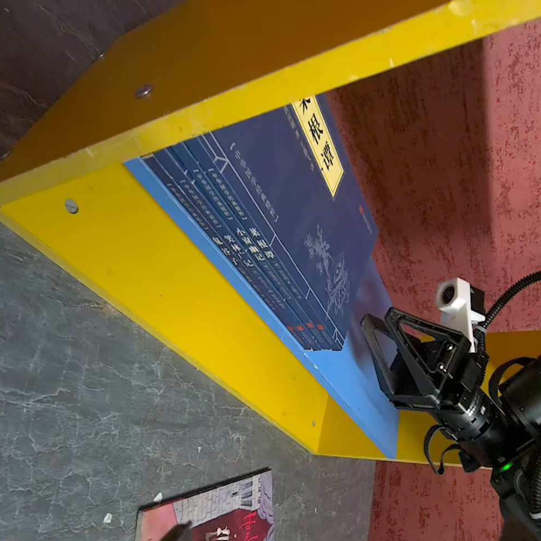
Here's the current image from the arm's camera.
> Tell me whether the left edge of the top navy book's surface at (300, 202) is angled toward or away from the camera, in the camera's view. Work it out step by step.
Normal (right, down, forward): [0.79, -0.06, -0.61]
Result: toward
